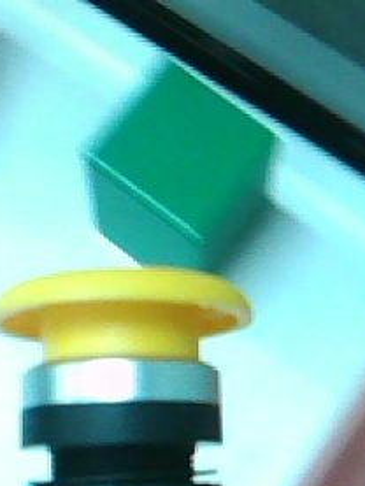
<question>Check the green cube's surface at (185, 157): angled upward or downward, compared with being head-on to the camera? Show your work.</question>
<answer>Normal (right, down, forward): (0.02, -0.41, -0.91)
Result: upward</answer>
